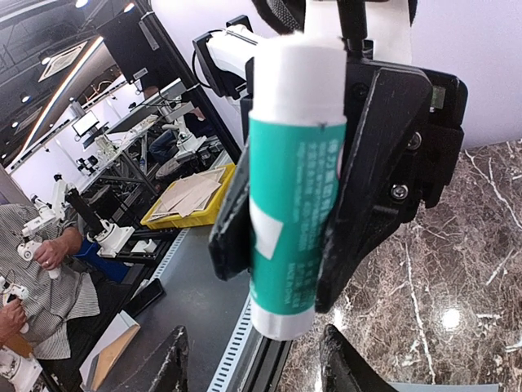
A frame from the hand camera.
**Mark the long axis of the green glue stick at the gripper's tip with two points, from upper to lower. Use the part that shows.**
(x=303, y=34) and (x=276, y=339)

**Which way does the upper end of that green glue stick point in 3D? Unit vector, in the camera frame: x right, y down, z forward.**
(0.04, -0.91, -0.42)

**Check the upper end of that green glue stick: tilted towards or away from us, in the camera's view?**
towards us

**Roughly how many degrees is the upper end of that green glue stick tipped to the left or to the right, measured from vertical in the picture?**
to the right by 5°

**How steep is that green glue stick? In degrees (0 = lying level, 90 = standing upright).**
59°

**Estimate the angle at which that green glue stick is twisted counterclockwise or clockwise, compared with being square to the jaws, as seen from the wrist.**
clockwise by 2°

